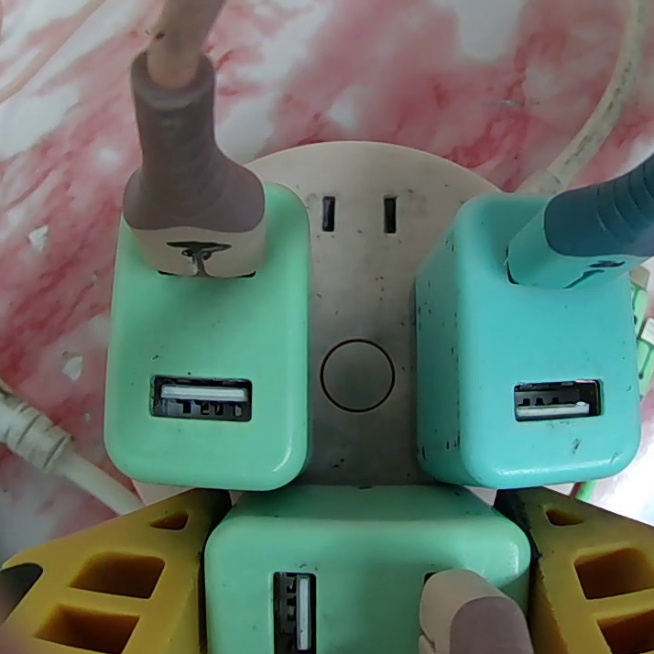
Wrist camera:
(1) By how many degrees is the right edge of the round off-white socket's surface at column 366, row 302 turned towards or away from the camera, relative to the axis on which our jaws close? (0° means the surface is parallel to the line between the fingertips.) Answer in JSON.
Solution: {"direction": "towards", "degrees": 2}
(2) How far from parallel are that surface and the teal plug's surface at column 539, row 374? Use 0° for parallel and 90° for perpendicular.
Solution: 3°
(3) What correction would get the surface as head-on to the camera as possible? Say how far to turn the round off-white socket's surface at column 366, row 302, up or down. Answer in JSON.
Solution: {"turn": "down", "degrees": 13}
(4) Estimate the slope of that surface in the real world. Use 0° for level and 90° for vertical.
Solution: 4°
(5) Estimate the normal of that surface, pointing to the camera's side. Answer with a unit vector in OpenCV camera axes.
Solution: [-0.05, -0.19, -0.98]
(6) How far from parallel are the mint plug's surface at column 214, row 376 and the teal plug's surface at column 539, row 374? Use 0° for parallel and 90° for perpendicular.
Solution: 2°
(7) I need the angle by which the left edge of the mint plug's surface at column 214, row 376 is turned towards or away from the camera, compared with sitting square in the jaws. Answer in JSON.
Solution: {"direction": "towards", "degrees": 1}
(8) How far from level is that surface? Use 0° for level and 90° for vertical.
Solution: 0°
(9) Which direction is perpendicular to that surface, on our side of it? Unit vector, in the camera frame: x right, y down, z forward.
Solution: [0.02, -0.18, -0.98]
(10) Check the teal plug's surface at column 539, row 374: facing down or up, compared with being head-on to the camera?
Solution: up
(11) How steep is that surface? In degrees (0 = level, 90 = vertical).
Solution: 3°
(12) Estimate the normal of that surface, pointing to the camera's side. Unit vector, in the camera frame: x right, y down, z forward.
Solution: [0.00, -0.22, -0.98]
